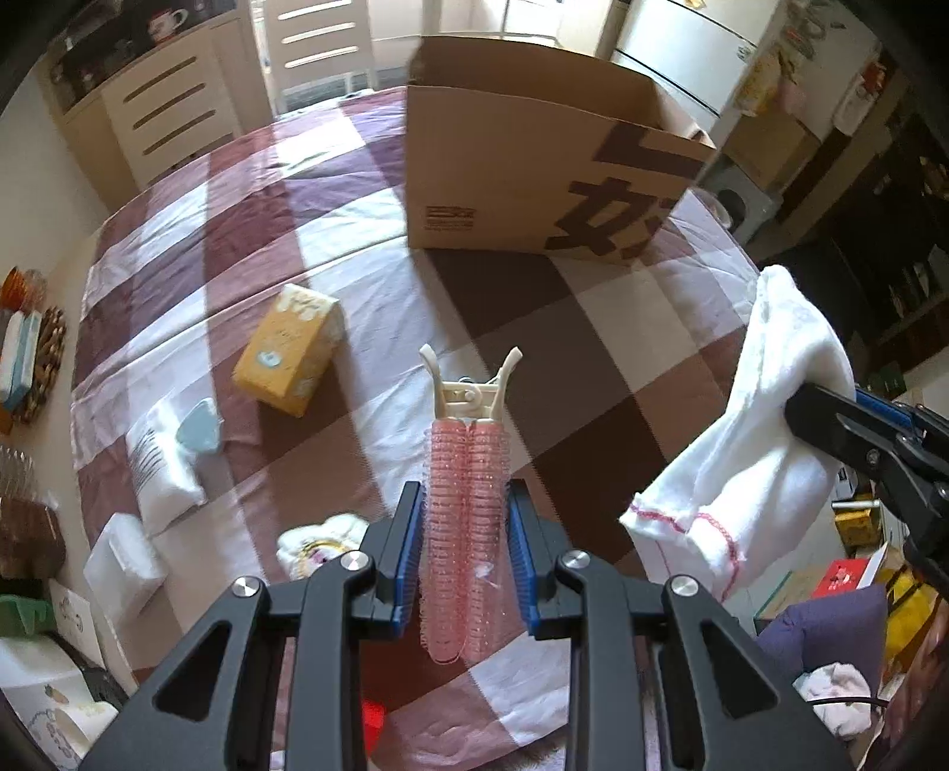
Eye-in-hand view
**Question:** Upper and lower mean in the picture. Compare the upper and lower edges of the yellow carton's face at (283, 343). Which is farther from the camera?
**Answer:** upper

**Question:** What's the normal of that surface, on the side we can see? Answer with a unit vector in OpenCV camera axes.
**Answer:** (0.14, -0.35, -0.93)

